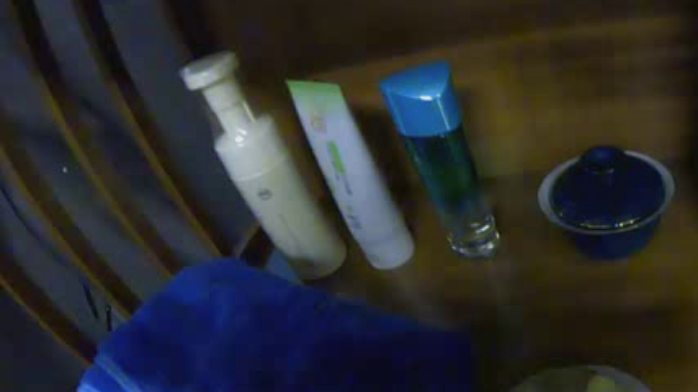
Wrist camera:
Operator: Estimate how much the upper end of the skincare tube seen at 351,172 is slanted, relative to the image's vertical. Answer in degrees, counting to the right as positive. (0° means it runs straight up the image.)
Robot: -25
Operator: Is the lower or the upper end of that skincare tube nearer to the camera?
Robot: upper
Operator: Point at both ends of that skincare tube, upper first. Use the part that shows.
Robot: 309,75 and 399,267
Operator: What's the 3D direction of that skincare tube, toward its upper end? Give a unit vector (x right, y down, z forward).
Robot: [-0.38, -0.83, -0.42]
